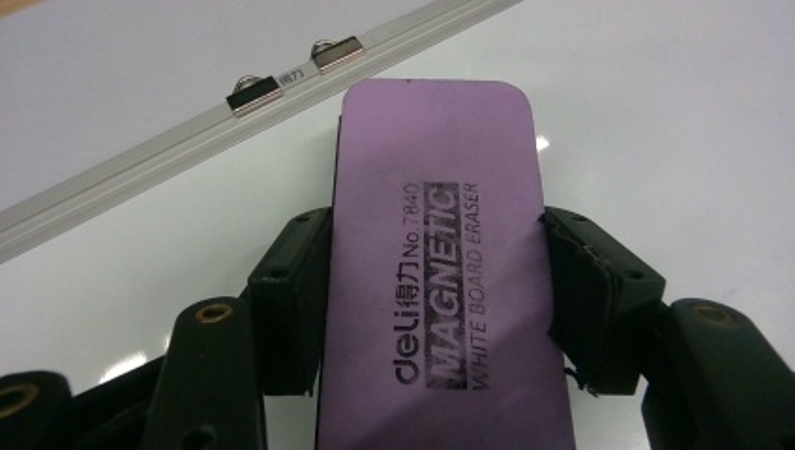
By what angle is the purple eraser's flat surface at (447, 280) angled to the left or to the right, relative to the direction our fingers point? right by 1 degree
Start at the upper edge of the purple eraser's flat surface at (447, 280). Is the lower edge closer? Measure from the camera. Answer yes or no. yes
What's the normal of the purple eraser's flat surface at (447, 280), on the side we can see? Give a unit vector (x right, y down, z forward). x=0.02, y=-0.38, z=-0.93
